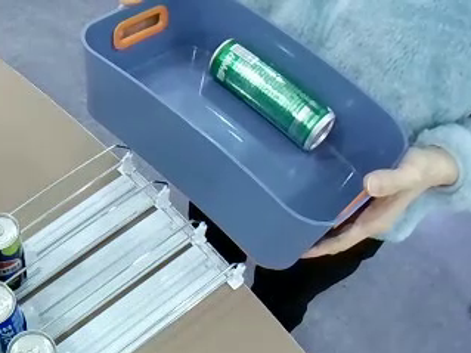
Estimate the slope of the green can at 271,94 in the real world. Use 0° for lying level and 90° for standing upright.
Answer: 1 degree.
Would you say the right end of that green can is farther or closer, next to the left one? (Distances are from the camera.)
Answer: Closer.
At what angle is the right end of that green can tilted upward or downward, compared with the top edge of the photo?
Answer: Down by 37 degrees.
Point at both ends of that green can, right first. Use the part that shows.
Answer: 325,138 and 214,53
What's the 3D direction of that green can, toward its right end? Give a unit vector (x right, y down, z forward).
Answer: (0.74, 0.63, -0.24)
